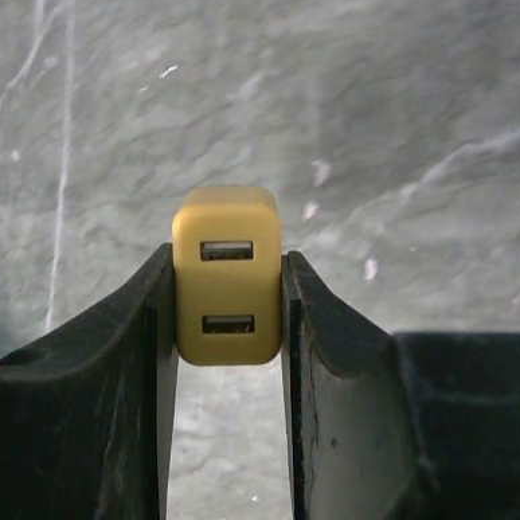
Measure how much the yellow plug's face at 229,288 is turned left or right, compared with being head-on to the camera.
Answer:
Left by 3 degrees
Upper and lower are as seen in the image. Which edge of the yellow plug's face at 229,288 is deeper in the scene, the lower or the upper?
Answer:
Lower
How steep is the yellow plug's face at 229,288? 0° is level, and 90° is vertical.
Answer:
26 degrees
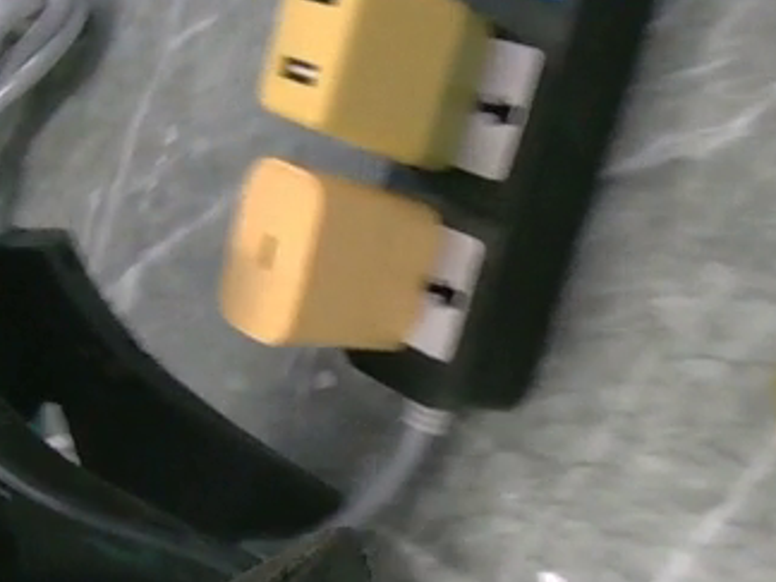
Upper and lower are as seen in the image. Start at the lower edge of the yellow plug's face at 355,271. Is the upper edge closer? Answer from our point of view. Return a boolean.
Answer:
True
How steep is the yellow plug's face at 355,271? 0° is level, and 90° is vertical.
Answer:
85 degrees
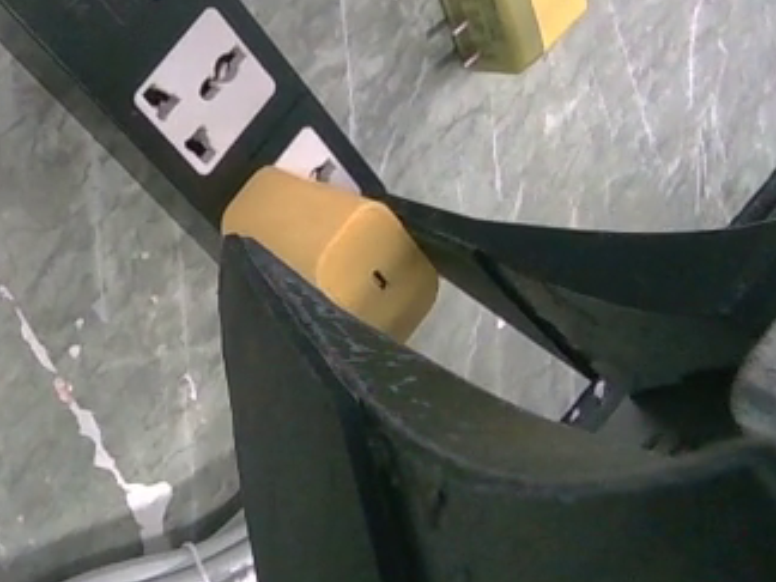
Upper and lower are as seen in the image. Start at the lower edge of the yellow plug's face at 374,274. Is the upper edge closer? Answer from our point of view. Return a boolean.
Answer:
True
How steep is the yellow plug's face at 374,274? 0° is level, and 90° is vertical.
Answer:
9 degrees
